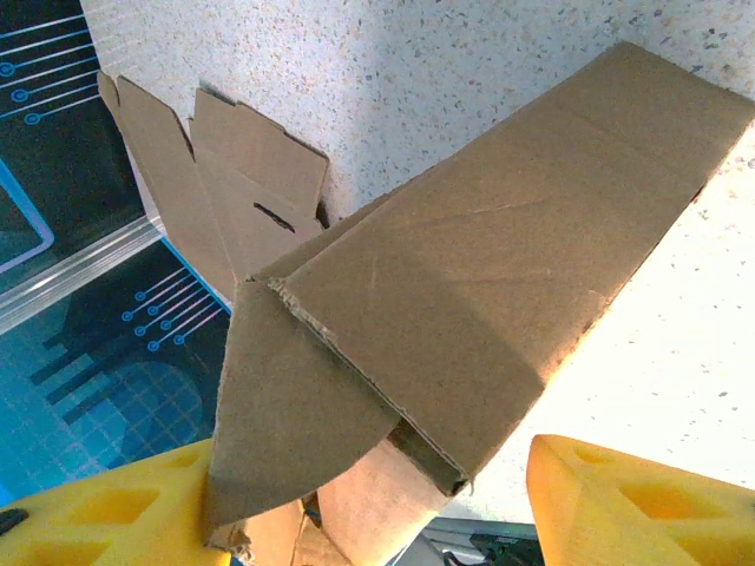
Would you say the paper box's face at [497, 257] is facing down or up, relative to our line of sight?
up
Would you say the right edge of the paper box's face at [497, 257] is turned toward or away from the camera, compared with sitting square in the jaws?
away
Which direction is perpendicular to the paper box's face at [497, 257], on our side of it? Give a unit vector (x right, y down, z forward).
(0.13, -0.54, -0.83)
